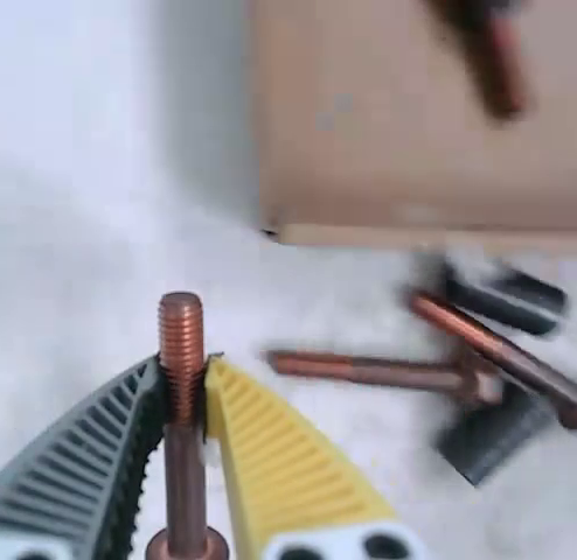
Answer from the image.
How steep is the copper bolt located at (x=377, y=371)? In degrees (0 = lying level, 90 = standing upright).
2 degrees
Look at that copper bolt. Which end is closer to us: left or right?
left
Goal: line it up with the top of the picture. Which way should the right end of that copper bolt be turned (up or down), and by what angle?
turn it 6 degrees up
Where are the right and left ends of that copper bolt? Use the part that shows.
(x=501, y=385) and (x=268, y=360)
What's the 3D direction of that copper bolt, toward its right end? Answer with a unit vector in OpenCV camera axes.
x=0.98, y=0.10, z=0.15
